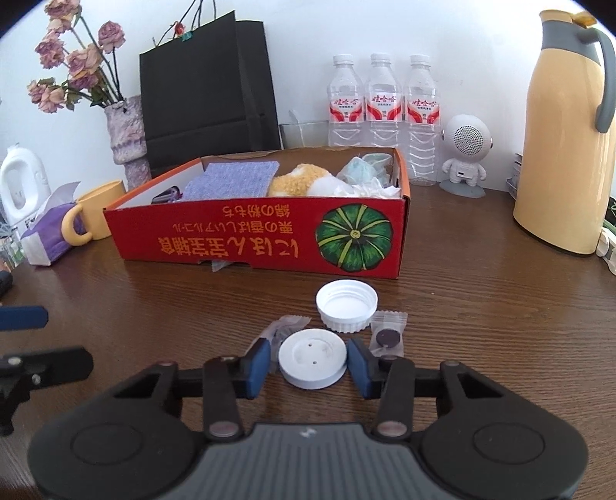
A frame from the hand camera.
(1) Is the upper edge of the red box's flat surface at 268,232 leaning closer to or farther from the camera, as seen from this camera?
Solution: closer
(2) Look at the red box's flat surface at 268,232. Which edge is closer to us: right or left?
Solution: right
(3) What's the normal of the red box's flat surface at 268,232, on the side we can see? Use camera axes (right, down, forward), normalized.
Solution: [-0.24, 0.54, -0.81]
